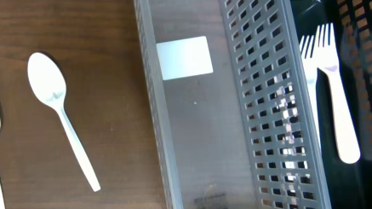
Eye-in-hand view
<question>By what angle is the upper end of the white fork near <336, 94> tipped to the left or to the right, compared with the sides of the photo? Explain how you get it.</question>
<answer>Ends: upper <320, 25>; lower <353, 163>
Result: Left by 13 deg</answer>
